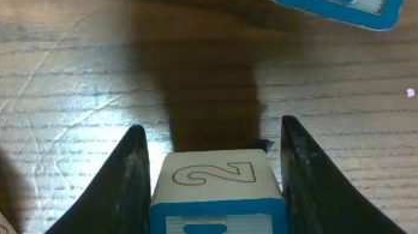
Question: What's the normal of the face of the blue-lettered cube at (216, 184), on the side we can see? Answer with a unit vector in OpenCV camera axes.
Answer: (-0.04, -0.97, -0.26)

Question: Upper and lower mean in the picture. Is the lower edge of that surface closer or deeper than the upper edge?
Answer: closer

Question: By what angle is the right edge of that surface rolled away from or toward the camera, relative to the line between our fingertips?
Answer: 3° toward the camera

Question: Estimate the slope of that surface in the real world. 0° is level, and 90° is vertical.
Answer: 84°

